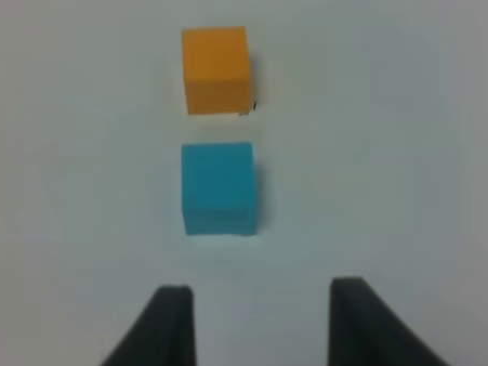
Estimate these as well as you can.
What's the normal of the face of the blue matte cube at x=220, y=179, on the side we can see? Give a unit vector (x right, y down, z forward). (0.02, -0.44, -0.90)
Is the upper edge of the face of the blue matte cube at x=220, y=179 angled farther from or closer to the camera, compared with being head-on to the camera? farther from the camera
